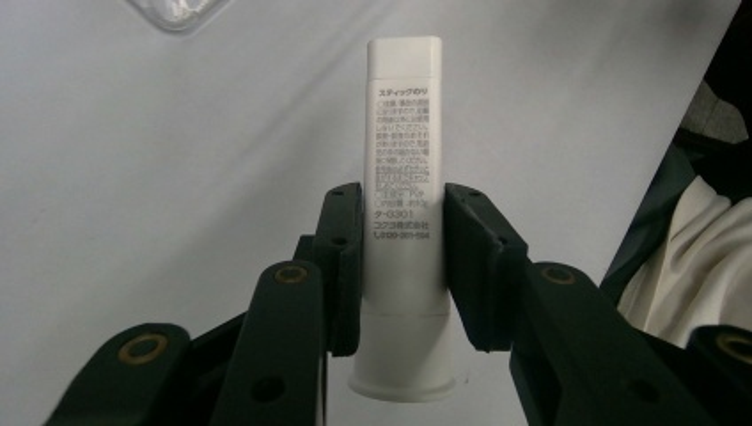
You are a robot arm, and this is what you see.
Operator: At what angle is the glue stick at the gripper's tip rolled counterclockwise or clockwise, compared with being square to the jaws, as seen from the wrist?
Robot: CCW by 1 degree
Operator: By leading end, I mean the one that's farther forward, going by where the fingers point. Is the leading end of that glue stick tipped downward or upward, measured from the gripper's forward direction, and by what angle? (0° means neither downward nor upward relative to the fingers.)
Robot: Up by 71 degrees
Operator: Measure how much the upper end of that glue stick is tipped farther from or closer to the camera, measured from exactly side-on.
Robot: 0 degrees
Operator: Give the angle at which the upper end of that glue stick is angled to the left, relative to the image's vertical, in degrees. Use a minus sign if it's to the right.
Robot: 0
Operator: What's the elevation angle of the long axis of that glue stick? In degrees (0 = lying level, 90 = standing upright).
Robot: 5 degrees
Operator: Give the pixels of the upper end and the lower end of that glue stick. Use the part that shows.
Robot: (x=403, y=37) and (x=406, y=400)
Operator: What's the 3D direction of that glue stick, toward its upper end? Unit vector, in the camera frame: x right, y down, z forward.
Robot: (-0.01, -1.00, 0.01)
